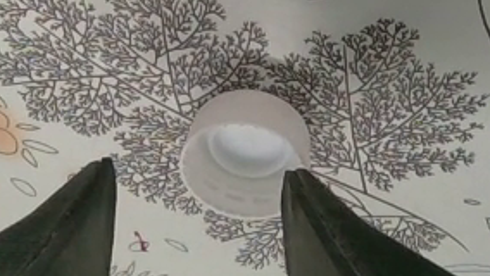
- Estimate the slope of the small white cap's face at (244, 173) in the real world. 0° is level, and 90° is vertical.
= 30 degrees
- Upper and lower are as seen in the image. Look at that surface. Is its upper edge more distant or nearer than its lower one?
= nearer
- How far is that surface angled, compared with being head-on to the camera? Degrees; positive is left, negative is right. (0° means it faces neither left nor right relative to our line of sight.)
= 0
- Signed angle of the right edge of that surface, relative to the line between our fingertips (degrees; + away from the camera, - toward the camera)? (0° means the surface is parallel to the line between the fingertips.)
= -3
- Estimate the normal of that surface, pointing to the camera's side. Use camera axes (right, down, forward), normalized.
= [-0.01, 0.19, -0.98]
